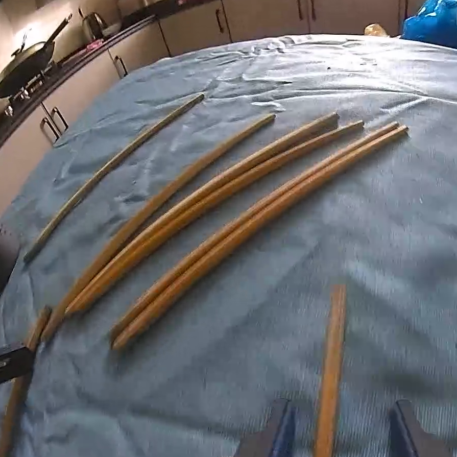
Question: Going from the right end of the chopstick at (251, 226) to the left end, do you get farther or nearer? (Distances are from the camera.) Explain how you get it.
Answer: Ends: left (115, 350); right (406, 126)
Axis, right to left (right, down, forward): x=-0.78, y=0.60, z=-0.19
Result: Nearer.

